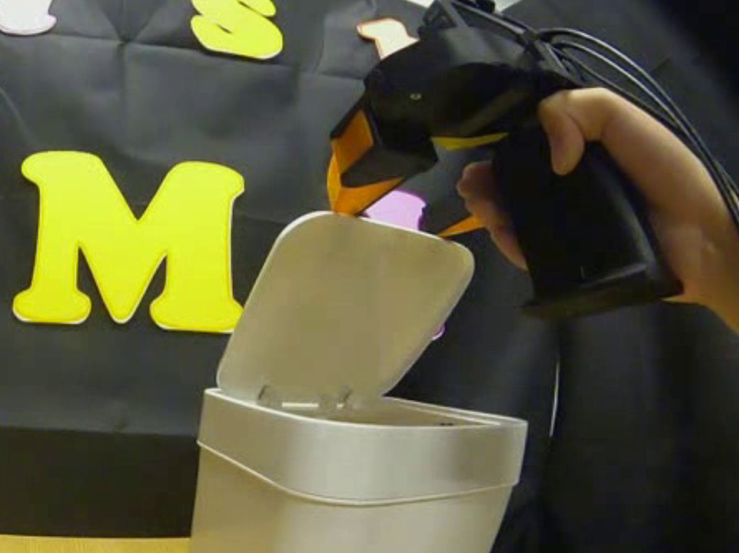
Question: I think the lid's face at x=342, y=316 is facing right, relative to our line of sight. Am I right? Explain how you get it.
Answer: Normal (right, down, forward): [0.45, 0.41, -0.79]
Result: yep

